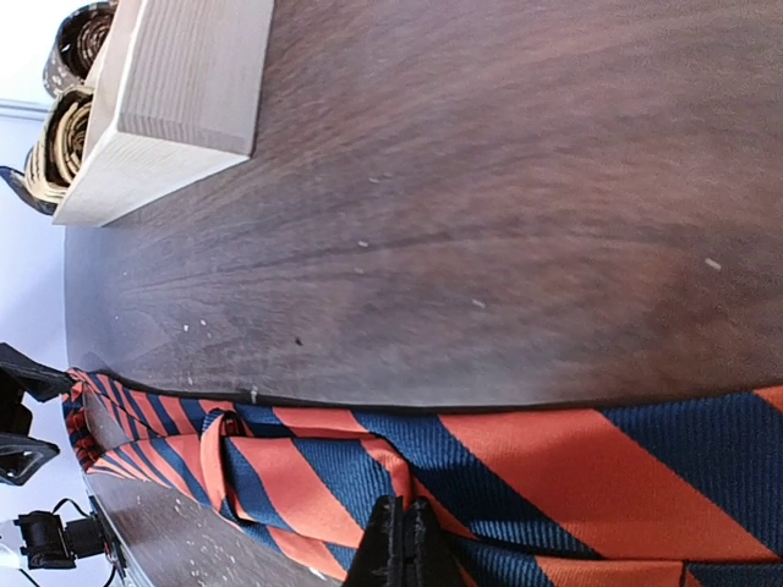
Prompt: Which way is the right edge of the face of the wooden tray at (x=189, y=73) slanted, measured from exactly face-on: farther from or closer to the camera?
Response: farther

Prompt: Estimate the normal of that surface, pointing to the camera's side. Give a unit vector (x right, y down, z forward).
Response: [0.76, 0.05, -0.64]

